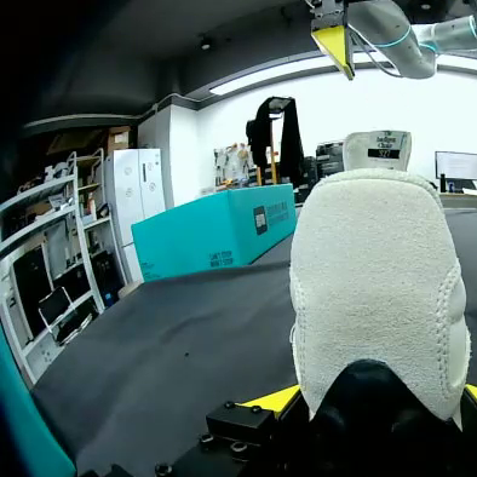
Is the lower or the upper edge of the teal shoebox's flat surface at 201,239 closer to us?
The upper edge.
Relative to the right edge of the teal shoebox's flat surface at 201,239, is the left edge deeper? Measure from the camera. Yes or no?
Yes.
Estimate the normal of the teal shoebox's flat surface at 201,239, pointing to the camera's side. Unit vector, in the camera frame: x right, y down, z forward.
x=-0.47, y=0.22, z=-0.85
